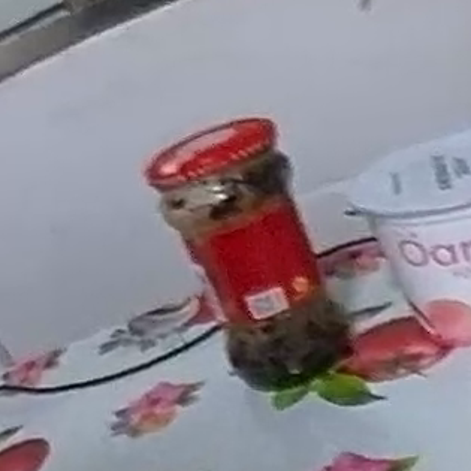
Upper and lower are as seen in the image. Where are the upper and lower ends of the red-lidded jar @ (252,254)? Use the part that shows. (202,131) and (303,379)
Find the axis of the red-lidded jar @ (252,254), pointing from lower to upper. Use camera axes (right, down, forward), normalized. x=-0.36, y=-0.88, z=-0.31
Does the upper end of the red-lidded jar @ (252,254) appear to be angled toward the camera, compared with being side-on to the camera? yes
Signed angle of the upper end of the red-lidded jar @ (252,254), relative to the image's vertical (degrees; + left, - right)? 22
